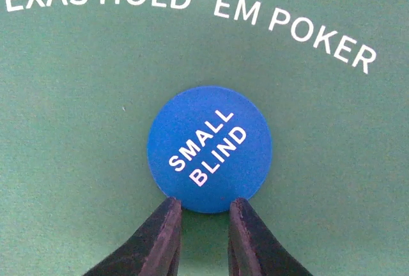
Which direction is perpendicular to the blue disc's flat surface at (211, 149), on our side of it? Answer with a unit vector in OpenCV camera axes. x=0.03, y=0.00, z=-1.00
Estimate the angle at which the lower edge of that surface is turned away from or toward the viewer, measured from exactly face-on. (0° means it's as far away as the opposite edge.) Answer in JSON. {"direction": "away", "degrees": 2}
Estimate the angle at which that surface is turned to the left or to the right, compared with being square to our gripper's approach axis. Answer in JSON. {"direction": "right", "degrees": 3}
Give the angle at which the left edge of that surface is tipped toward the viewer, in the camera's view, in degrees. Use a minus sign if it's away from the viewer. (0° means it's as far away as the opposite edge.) 3
